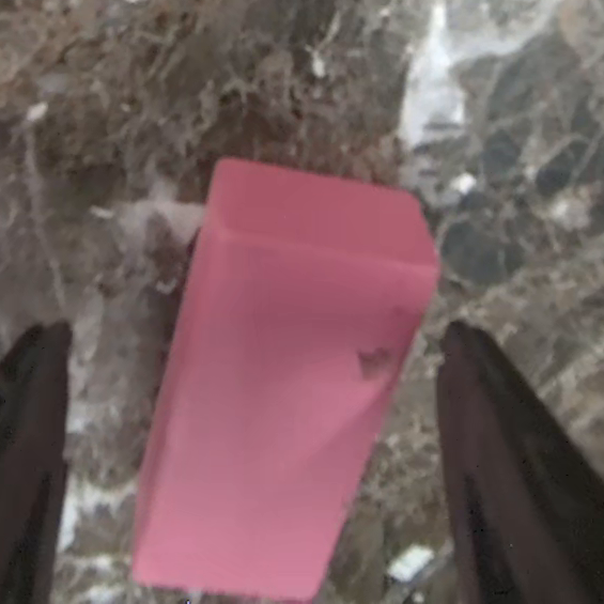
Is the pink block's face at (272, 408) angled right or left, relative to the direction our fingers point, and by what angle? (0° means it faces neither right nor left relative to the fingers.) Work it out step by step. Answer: Normal (right, down, forward): (0.09, 0.68, -0.73)
Fingers: (-0.05, -0.77, 0.63)
Result: 2 degrees right
